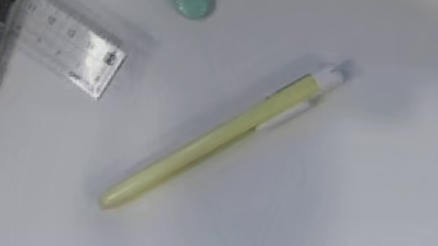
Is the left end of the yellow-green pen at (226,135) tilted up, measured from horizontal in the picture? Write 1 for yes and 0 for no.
0
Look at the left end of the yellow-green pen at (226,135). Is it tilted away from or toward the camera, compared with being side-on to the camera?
away from the camera
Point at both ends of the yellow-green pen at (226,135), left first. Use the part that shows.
(98,203) and (343,71)
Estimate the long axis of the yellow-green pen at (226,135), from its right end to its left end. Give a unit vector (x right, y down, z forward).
x=-0.85, y=0.49, z=0.19
